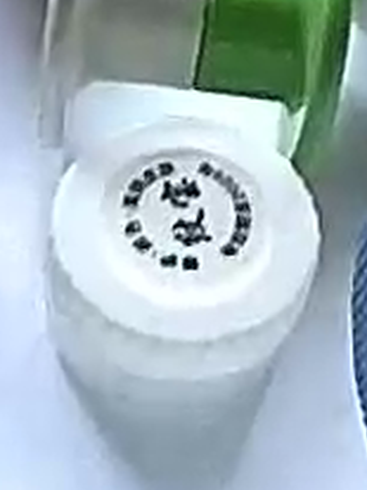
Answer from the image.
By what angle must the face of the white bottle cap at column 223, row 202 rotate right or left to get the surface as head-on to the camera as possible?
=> turn it 5° left
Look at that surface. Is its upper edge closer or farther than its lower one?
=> farther
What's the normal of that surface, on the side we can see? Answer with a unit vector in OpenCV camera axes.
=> (0.06, -0.46, -0.89)
